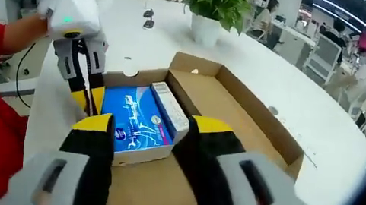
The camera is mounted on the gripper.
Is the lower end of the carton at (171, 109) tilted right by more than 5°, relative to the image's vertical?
yes
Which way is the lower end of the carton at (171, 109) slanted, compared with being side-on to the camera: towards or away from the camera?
towards
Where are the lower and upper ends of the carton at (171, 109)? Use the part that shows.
(185, 138) and (157, 80)
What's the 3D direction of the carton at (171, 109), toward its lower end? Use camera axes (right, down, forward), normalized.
(0.42, 0.71, -0.56)
